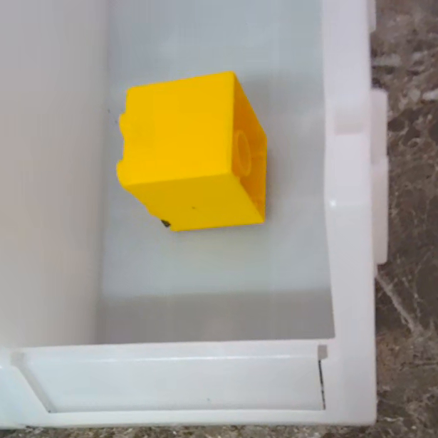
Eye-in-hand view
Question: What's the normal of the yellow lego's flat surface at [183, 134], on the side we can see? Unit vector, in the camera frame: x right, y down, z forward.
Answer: x=-0.37, y=-0.41, z=-0.83

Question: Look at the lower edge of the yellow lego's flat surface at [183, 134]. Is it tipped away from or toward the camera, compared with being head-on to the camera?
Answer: toward the camera

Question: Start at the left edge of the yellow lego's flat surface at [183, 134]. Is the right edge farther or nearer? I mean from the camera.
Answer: nearer

